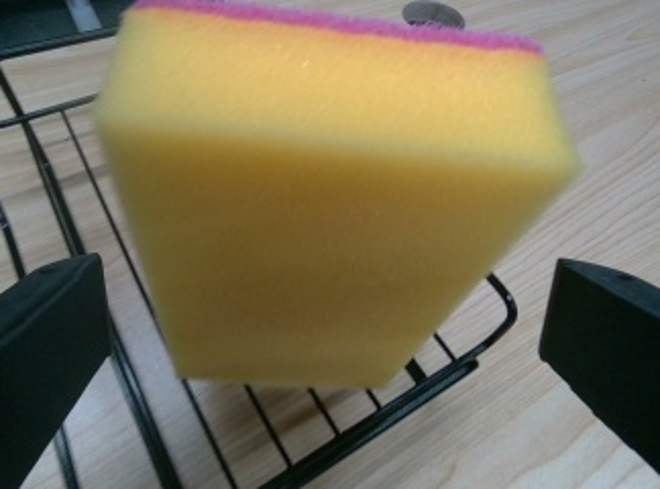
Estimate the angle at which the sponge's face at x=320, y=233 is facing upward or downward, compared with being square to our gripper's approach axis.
Down by 38 degrees
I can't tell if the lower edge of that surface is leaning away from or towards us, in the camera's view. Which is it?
Away
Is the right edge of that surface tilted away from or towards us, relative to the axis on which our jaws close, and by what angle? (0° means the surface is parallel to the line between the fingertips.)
Towards by 3 degrees
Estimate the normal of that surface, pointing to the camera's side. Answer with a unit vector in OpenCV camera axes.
[0.02, 0.82, -0.57]
